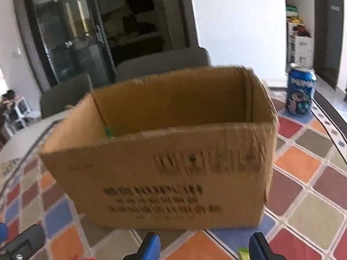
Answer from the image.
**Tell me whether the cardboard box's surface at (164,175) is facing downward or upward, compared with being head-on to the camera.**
Down

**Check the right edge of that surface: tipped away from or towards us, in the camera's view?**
Towards

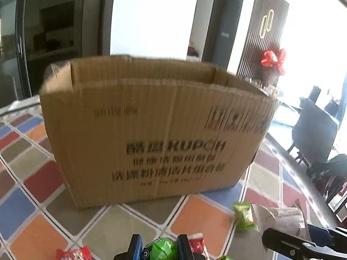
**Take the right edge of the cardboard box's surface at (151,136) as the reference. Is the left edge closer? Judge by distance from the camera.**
Yep

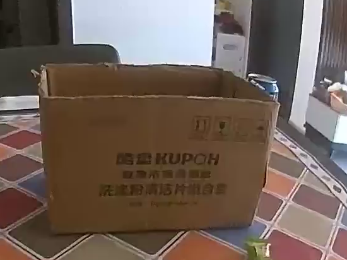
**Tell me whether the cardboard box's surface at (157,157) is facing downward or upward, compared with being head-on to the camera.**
Down

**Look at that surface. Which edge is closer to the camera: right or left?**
Left

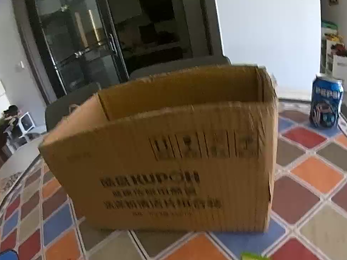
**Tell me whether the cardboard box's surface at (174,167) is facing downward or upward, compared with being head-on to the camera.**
Down

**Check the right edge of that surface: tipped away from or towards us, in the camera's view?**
Towards

